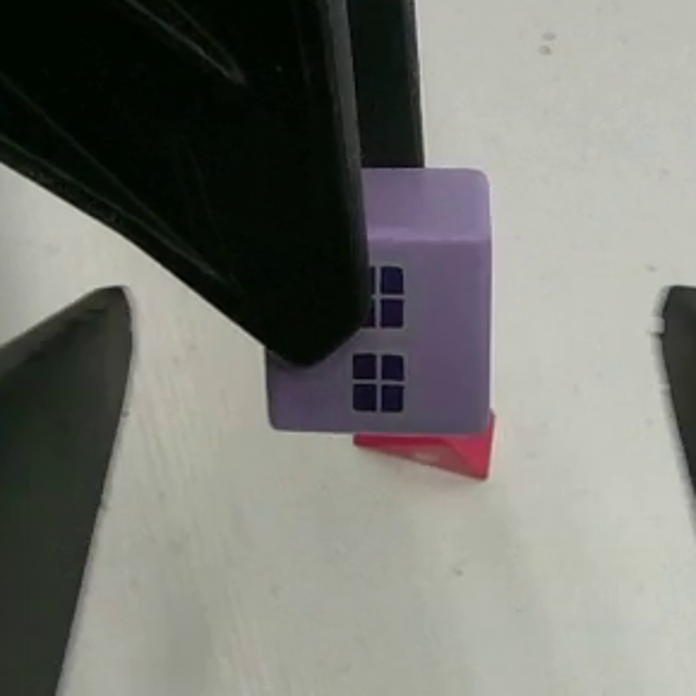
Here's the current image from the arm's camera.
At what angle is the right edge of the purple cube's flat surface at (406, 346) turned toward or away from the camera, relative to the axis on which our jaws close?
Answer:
away from the camera by 2°
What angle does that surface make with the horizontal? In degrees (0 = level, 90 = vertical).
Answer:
48°
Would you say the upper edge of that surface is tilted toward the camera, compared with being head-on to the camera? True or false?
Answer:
true
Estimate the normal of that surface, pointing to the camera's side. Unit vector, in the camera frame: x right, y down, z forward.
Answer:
[-0.04, 0.40, -0.92]
